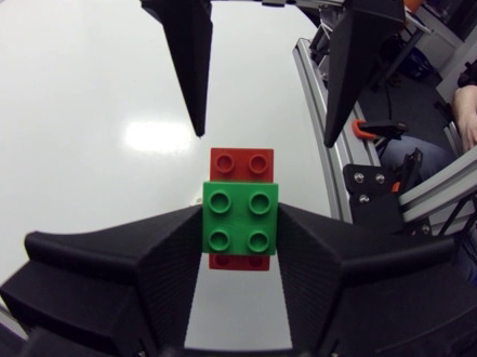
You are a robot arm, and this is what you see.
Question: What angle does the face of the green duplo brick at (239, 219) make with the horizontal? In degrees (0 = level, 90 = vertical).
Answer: 26 degrees

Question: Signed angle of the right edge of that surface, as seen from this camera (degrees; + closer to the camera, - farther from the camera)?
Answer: 0

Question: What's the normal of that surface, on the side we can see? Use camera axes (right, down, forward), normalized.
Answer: x=-0.01, y=-0.04, z=-1.00

